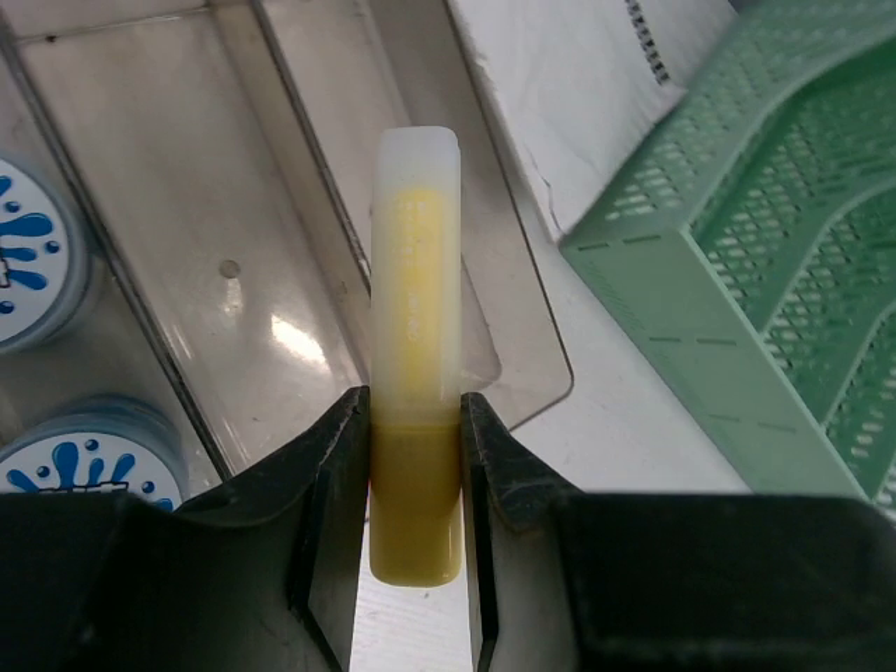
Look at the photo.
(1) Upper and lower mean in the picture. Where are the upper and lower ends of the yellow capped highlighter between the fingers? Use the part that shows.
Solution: (x=414, y=126) and (x=414, y=587)
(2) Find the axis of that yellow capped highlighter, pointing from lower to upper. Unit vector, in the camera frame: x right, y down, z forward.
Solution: [0.00, -1.00, 0.08]
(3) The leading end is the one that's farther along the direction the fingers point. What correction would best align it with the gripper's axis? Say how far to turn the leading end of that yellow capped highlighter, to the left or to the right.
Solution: 0°
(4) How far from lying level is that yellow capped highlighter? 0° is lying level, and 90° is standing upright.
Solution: 7°
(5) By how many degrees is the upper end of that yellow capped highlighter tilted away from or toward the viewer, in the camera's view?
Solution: 3° away from the viewer
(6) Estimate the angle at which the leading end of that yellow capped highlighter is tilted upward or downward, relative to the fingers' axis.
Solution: 35° upward
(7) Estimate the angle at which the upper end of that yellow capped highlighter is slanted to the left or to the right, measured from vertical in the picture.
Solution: 0°
